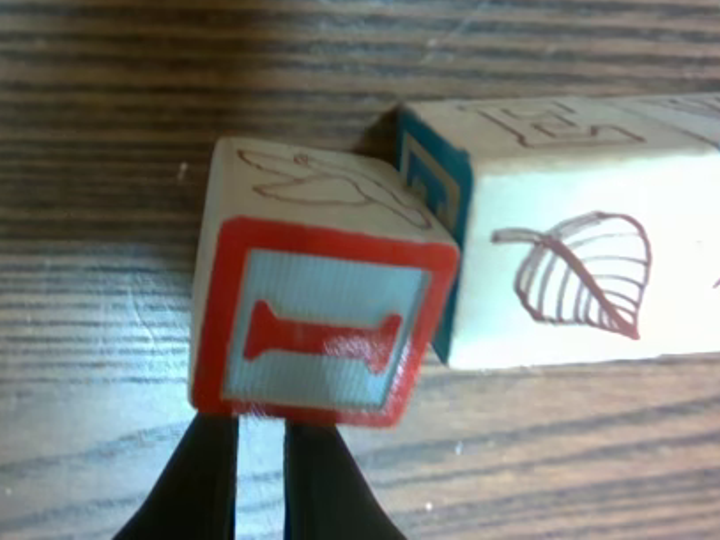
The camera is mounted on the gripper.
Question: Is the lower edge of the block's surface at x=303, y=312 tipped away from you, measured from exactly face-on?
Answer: Yes.

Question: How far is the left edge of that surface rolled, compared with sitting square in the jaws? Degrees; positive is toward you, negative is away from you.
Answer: 1

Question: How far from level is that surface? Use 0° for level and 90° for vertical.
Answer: 5 degrees.

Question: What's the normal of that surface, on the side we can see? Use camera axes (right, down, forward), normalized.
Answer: [0.18, 0.43, -0.89]

